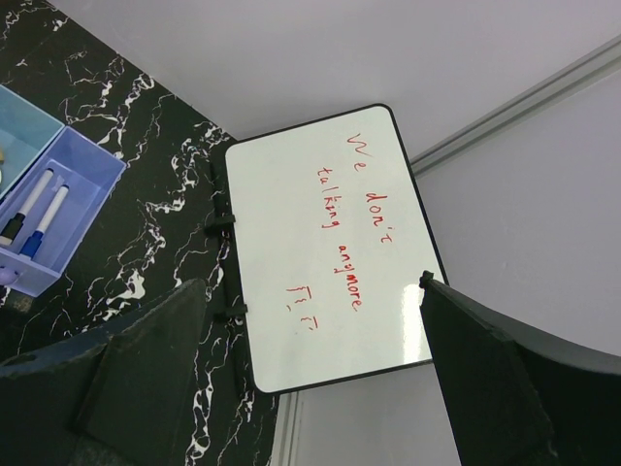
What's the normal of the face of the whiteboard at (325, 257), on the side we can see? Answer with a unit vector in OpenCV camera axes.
[-0.18, -0.33, -0.93]

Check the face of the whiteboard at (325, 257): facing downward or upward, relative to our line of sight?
Upward

